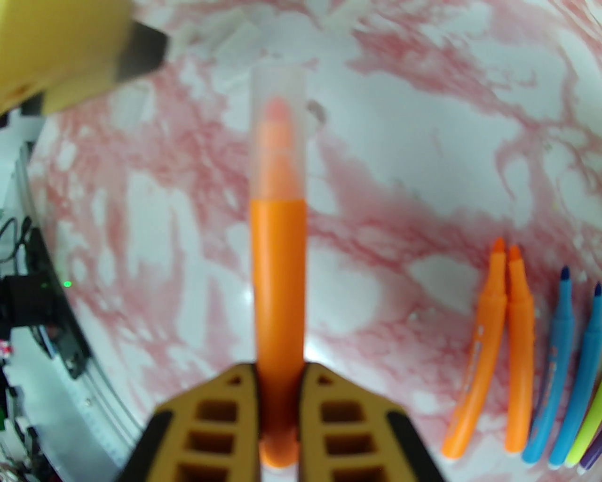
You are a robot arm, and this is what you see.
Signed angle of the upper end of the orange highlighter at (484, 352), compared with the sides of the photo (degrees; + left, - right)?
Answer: -13
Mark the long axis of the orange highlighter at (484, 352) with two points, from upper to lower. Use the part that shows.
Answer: (499, 238) and (449, 459)
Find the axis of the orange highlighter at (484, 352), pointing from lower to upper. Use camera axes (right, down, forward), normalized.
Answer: (0.07, -1.00, 0.02)
